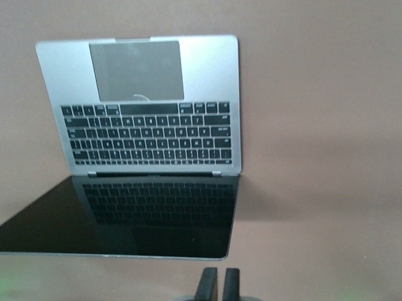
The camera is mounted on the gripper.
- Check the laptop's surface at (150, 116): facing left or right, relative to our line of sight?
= Left.
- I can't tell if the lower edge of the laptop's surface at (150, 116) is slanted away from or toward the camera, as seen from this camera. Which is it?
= Away.
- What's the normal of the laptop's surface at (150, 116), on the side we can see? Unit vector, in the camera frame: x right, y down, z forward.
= x=-0.20, y=0.28, z=-0.94
